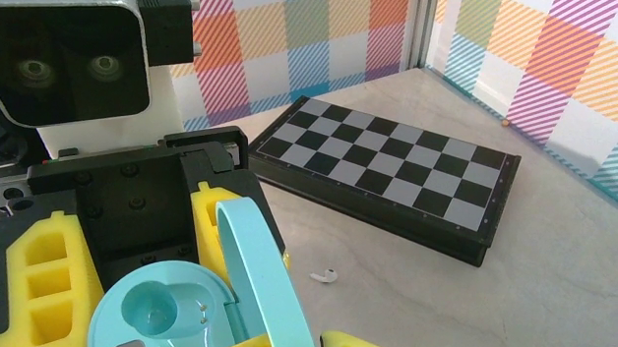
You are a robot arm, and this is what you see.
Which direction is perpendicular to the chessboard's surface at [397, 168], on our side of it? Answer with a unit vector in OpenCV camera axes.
[-0.04, -0.74, -0.67]

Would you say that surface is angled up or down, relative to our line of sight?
Up.

